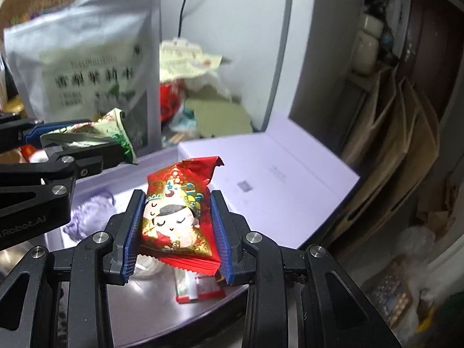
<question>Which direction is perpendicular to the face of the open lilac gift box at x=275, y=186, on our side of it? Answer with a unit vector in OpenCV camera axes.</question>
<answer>[0.37, -0.73, -0.58]</answer>
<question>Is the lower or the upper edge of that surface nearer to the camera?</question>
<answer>lower</answer>
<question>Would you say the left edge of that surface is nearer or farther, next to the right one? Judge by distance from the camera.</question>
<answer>nearer</answer>
